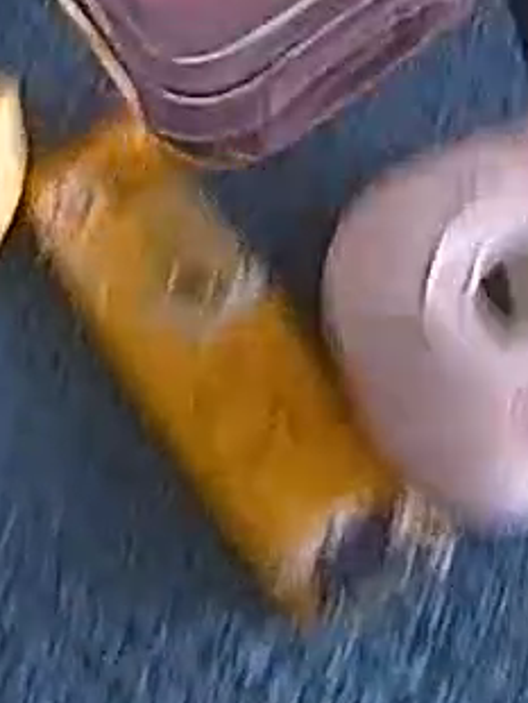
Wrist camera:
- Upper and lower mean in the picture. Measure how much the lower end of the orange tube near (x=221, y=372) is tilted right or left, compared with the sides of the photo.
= 32 degrees right
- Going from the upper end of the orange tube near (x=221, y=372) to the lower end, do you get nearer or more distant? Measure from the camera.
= nearer
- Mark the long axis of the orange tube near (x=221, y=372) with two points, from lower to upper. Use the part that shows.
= (x=369, y=597) and (x=83, y=136)
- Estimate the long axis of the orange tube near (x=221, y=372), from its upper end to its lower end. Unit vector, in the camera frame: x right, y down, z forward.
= x=0.49, y=0.83, z=-0.26
